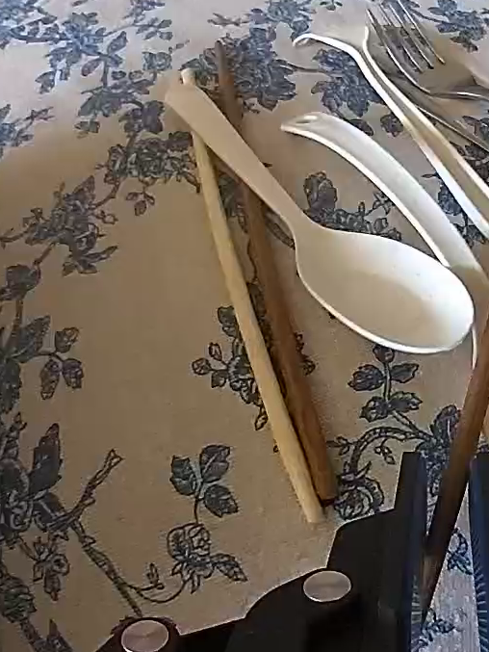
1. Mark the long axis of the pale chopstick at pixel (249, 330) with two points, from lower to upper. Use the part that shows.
(318, 523) and (196, 133)
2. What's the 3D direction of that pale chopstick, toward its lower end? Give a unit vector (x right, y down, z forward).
[0.25, 0.78, -0.57]
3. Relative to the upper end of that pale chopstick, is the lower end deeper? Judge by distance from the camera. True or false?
False.
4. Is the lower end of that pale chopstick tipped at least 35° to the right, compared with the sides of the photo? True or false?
False.
